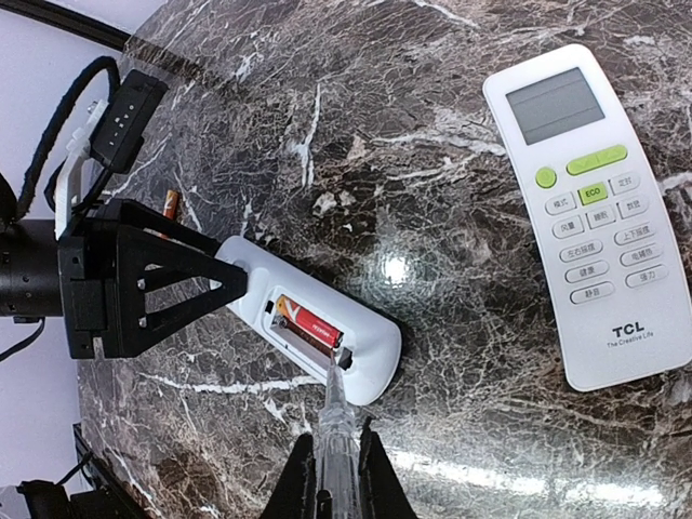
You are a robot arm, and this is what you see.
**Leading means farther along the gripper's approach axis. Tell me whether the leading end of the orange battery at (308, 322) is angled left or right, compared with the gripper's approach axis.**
left

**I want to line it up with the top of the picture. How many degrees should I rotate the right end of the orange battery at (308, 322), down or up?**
turn it up by 33 degrees

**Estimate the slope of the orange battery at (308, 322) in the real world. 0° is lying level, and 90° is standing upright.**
1 degree

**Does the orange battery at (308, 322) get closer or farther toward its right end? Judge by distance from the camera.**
closer

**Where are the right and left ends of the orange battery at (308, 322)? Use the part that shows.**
(340, 342) and (276, 301)

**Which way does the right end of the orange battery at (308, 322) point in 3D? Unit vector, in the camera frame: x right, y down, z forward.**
x=0.75, y=0.34, z=-0.57

